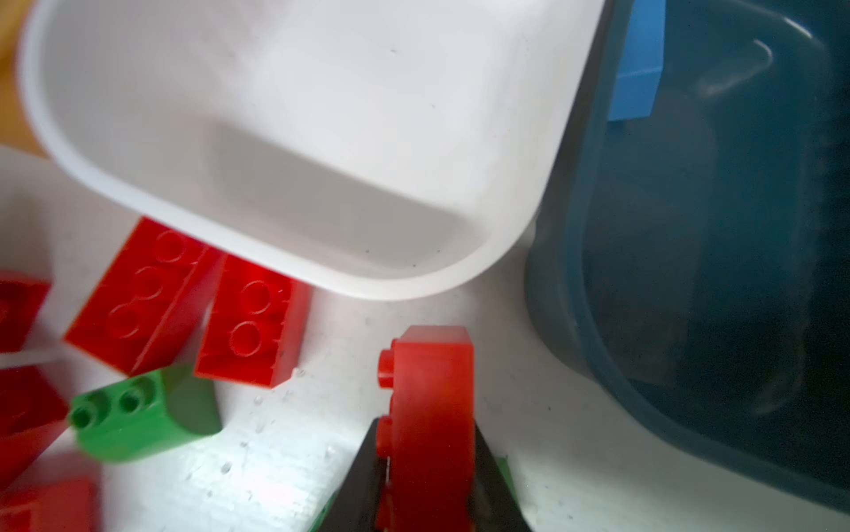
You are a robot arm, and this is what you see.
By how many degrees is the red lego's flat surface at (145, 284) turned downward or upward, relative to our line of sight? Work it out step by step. Normal (right, down, forward): (0.09, -0.12, -0.99)
Result: 6 deg upward
